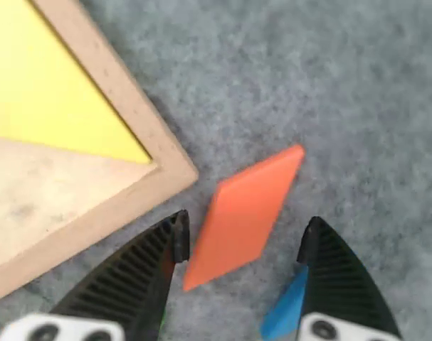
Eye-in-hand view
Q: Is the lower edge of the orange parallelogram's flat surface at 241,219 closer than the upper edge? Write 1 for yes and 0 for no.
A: 0
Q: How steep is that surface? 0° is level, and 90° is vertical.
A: 3 degrees
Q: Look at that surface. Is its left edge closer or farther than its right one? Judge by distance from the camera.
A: closer
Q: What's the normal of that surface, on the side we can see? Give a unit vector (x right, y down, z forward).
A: [0.10, 0.38, -0.92]
